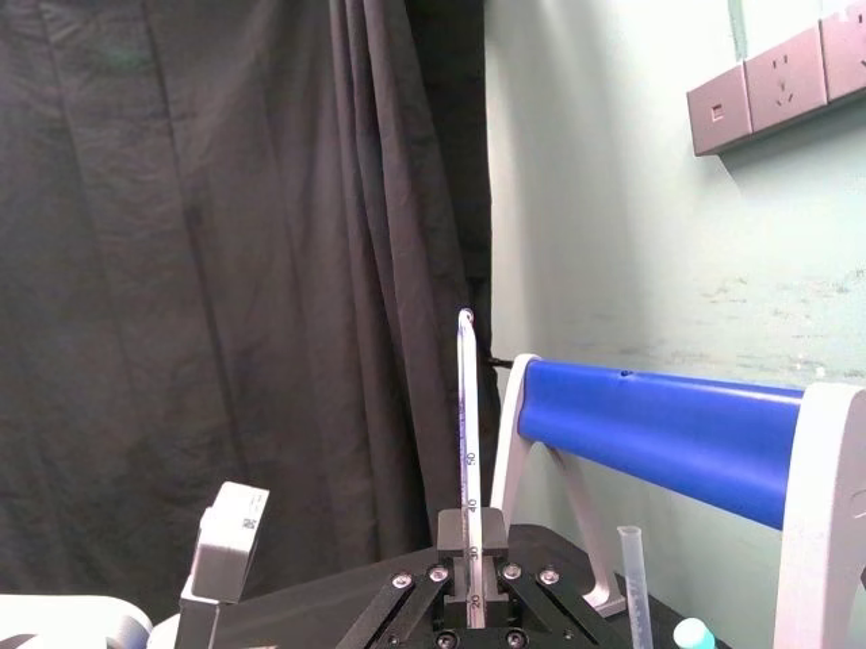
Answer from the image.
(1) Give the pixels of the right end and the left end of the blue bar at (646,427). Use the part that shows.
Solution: (796,467) and (521,393)
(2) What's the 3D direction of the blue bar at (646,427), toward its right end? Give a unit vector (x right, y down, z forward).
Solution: (0.35, 0.02, -0.94)
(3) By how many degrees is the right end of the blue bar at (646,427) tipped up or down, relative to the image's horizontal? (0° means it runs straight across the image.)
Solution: Down by 15°
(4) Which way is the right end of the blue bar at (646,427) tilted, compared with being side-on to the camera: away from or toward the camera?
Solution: Toward
